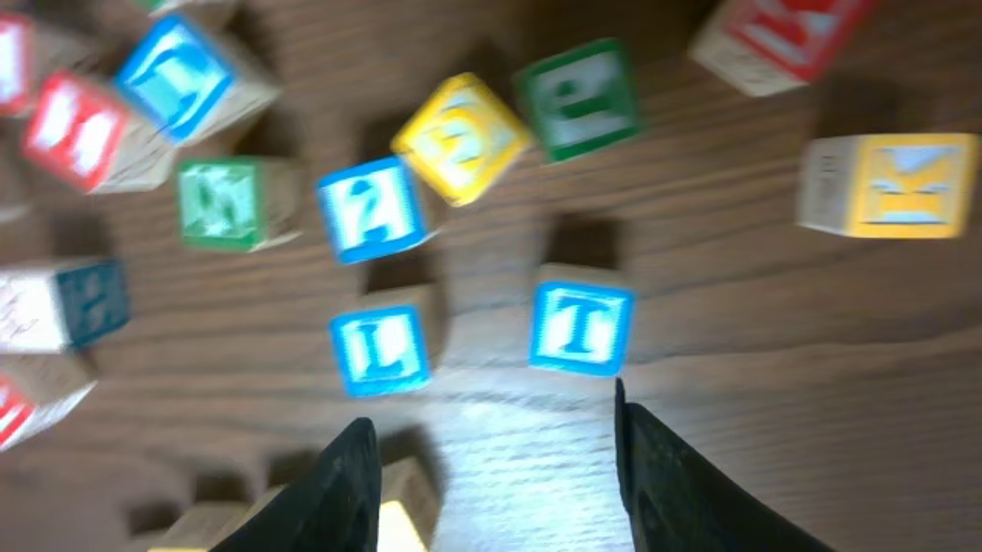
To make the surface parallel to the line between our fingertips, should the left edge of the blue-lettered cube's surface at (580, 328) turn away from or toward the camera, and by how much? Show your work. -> Normal (right, down, forward): x=-0.11, y=0.21, z=-0.97
Line between the fingertips: x=1.00, y=0.01, z=0.00
Result: turn it 7 degrees toward the camera
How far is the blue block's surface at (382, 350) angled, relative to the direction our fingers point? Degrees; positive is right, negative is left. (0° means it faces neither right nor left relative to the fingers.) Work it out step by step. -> Normal (right, down, forward): x=-0.10, y=0.19, z=-0.98
Fingers: x=0.00, y=-0.42, z=0.91
Result: -6
